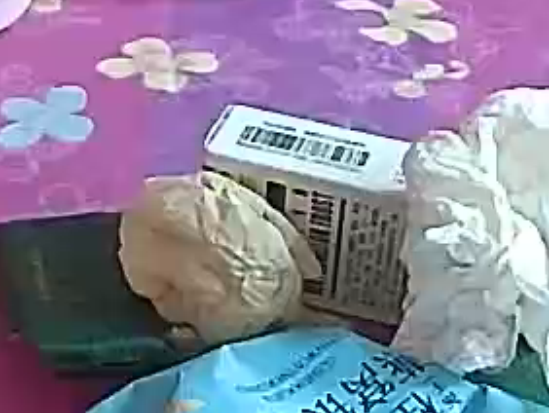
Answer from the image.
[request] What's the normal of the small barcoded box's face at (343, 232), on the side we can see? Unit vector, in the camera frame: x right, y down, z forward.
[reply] (-0.32, 0.58, -0.75)
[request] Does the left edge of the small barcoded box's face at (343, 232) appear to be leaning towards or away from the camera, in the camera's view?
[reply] Away
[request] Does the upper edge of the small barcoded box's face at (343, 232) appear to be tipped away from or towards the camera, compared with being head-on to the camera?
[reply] Towards
